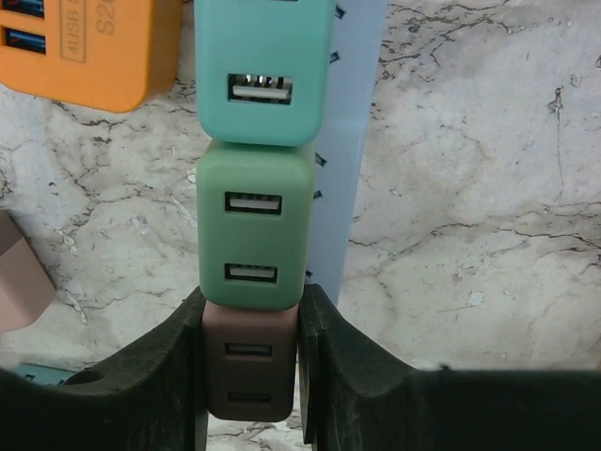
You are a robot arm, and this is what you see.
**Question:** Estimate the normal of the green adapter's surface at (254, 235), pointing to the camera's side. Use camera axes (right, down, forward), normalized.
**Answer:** [-0.01, 0.48, -0.88]

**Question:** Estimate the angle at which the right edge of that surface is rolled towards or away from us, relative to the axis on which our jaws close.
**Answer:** Towards us by 4°

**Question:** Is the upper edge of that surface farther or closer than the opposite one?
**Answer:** Closer

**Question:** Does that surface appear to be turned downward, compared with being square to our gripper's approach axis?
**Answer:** No

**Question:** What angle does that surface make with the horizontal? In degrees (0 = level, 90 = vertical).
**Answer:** 3°

